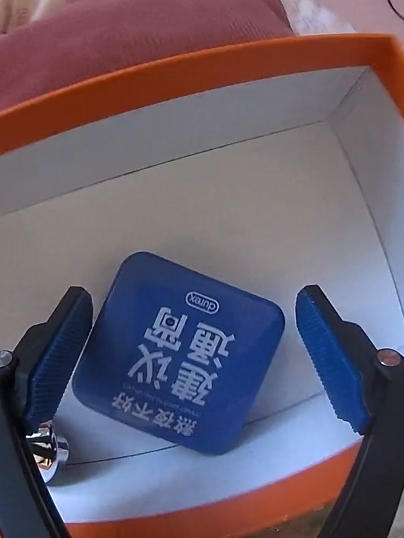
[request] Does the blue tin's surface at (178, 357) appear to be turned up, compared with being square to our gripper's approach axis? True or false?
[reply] true
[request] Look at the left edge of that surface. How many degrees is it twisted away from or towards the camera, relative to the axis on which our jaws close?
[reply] 1° towards
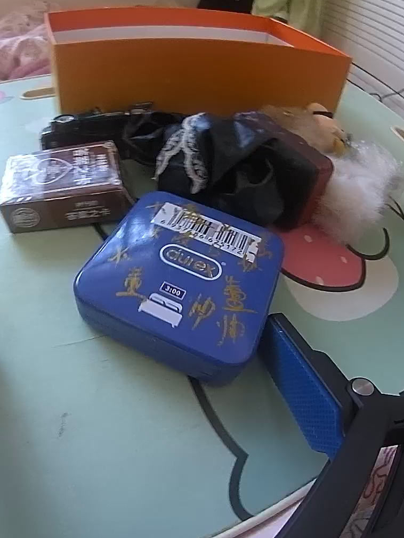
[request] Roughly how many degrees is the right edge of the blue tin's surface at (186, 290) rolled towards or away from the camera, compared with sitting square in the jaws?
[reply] 2° towards
